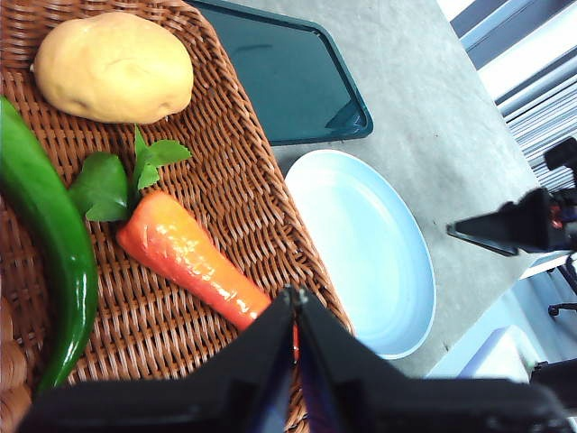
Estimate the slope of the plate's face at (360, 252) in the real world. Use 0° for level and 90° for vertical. 3 degrees.
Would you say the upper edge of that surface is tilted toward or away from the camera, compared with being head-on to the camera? Away.
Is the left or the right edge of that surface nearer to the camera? Left.
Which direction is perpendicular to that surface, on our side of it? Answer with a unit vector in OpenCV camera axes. (0.58, -0.39, -0.72)
